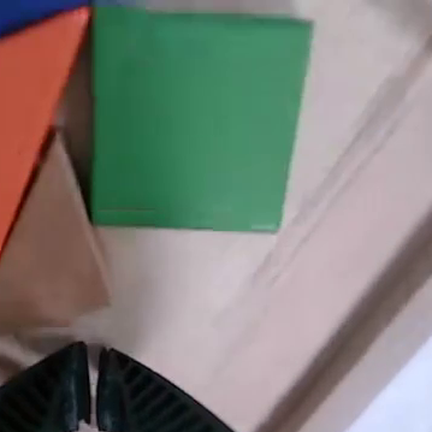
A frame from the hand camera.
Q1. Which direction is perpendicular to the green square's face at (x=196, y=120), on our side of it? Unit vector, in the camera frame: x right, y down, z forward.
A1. [0.14, 0.31, -0.94]

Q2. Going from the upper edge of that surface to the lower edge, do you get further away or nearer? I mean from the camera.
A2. Further away

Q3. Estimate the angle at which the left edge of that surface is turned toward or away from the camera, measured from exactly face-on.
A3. Toward by 6°

